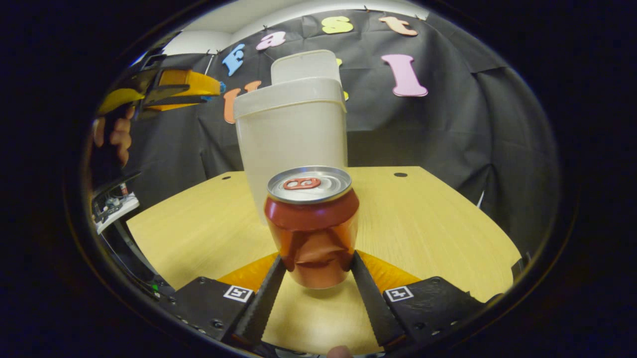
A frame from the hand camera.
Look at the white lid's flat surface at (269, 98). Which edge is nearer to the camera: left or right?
Right.
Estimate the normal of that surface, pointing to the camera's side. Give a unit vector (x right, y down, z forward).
(-0.19, 0.32, -0.93)
